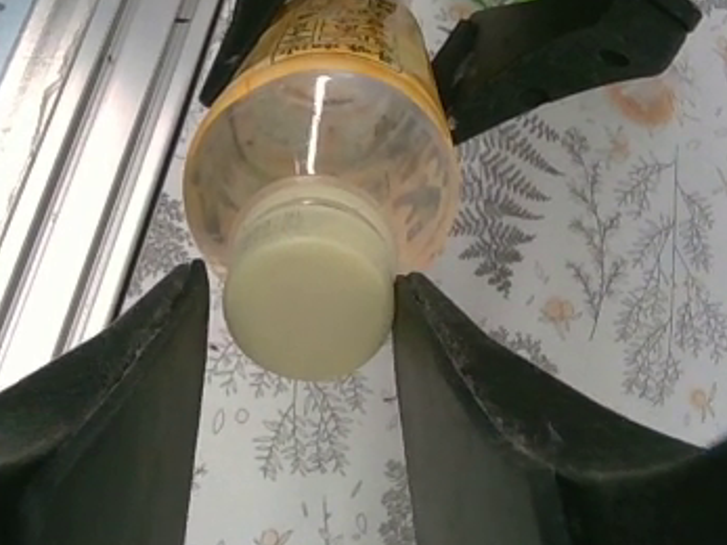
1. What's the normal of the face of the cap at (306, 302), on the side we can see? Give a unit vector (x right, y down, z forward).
(0.02, 0.43, -0.90)
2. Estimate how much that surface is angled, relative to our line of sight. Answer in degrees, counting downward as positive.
28
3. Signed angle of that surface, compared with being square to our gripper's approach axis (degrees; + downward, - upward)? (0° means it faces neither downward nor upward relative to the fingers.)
-30
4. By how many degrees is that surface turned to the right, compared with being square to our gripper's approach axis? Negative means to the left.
-2
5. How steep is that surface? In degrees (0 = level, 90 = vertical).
41°
